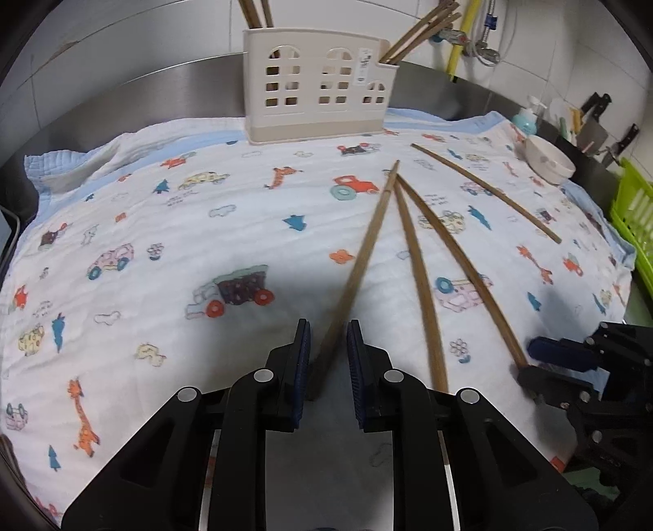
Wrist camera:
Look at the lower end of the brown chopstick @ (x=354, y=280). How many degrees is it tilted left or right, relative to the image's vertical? 21 deg left
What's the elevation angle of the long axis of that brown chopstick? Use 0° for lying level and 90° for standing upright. 0 deg
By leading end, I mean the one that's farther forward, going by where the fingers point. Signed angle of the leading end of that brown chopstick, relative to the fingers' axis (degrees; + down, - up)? -34
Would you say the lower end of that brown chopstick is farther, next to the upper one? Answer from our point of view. no
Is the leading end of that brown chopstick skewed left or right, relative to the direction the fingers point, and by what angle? 24 deg right
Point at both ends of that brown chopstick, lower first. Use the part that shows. (x=306, y=399) and (x=397, y=160)
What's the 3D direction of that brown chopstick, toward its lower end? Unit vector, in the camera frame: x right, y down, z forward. (-0.35, 0.71, -0.61)
